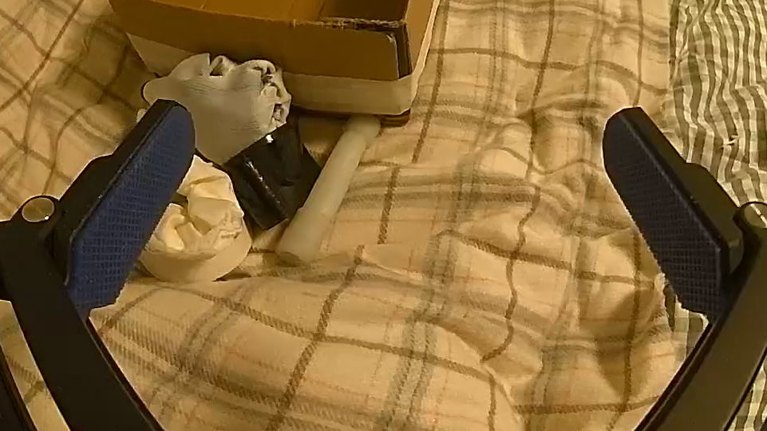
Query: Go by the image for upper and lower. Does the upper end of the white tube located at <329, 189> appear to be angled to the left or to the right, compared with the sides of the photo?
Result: right
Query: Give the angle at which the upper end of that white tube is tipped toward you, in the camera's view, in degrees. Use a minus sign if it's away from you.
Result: -31
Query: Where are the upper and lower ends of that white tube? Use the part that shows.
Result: <366, 114> and <292, 263>
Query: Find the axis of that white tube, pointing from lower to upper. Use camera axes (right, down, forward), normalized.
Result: (0.31, -0.81, 0.50)
